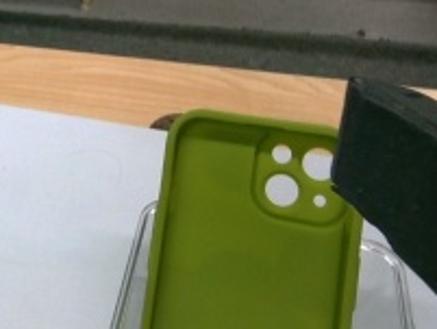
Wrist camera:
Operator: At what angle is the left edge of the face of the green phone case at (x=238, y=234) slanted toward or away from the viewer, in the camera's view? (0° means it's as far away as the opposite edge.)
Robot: toward the viewer by 4 degrees
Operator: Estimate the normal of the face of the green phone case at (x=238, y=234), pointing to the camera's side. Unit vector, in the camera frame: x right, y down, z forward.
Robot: [0.04, 0.01, -1.00]
